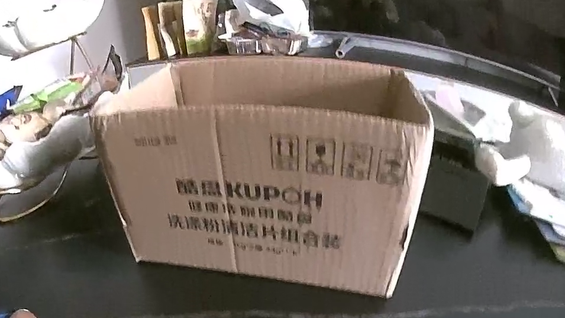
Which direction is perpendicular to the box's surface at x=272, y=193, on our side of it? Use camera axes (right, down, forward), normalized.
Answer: (-0.22, 0.47, -0.86)
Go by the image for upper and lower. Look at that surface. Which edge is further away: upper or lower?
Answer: Lower.
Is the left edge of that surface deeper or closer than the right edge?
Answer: Deeper.
